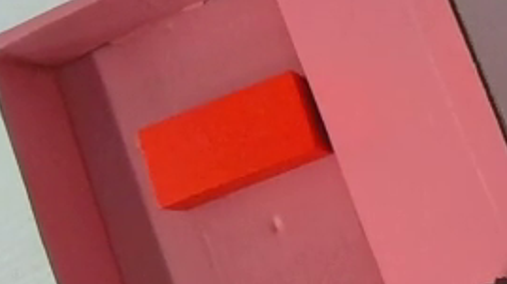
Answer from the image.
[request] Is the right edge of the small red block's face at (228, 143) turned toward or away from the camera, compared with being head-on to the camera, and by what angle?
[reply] toward the camera by 27°
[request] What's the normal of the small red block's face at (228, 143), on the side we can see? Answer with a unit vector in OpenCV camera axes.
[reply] (-0.44, -0.06, -0.90)
